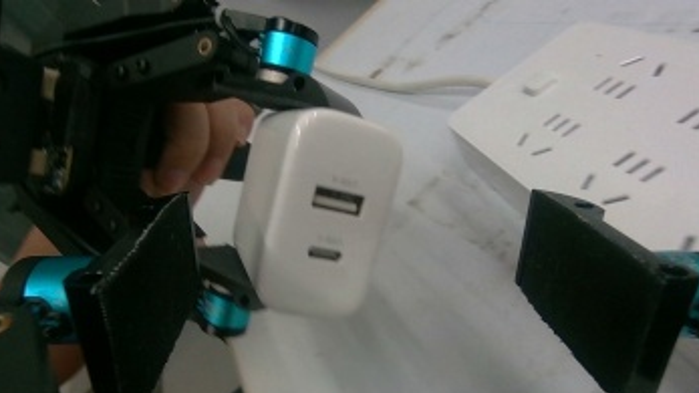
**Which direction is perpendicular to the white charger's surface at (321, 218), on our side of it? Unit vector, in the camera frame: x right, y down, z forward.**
x=0.19, y=0.17, z=-0.97

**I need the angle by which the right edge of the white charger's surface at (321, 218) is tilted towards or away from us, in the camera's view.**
8 degrees away

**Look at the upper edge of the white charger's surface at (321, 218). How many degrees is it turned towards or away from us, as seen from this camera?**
12 degrees towards

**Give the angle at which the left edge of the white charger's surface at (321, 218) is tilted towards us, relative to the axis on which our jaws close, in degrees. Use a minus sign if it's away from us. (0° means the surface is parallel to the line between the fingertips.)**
8

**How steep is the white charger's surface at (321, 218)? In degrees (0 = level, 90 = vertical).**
72 degrees

